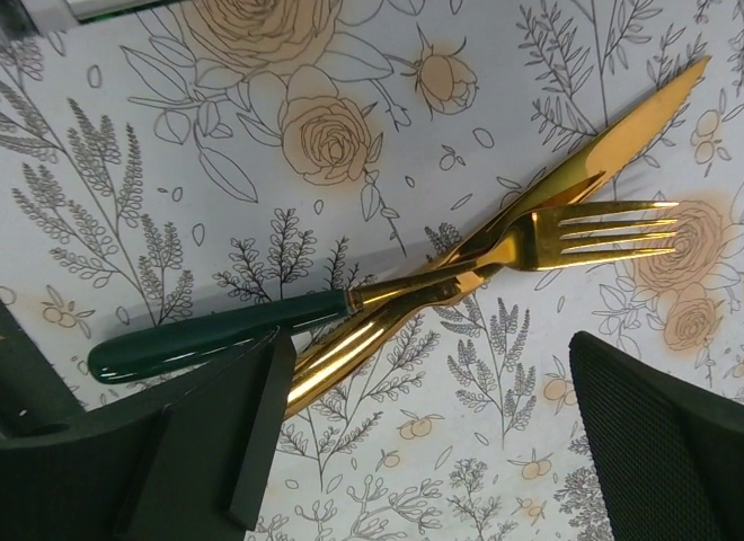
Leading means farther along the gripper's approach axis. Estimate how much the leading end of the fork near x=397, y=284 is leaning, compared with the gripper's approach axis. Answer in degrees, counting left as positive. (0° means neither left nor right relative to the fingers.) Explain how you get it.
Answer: Ends: right x=677, y=203; left x=89, y=372
Axis, left to right (right, down, forward): (0.96, -0.27, 0.03)
Fingers: (0.08, -0.76, 0.65)
Result: -72
